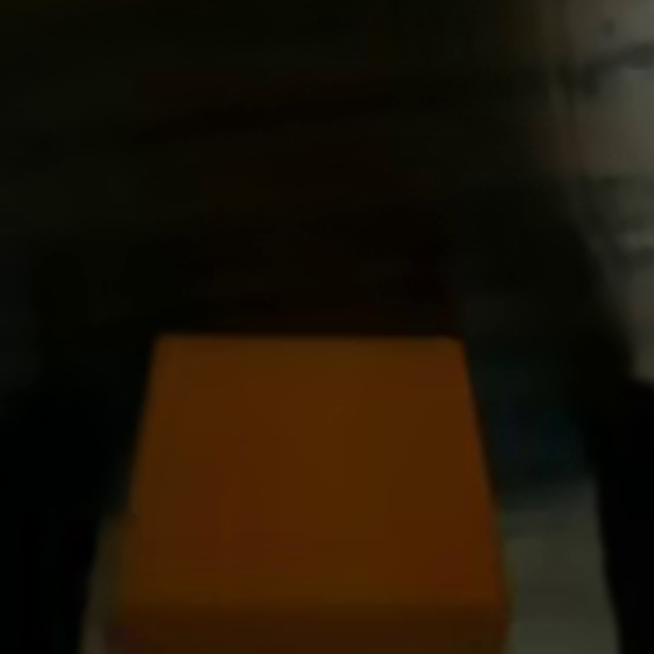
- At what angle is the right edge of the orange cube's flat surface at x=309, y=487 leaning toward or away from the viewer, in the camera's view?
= 1° away
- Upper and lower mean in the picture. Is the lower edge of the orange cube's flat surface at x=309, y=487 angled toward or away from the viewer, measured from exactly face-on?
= toward
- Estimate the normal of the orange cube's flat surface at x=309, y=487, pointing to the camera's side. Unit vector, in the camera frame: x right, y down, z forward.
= x=0.03, y=-0.72, z=-0.70
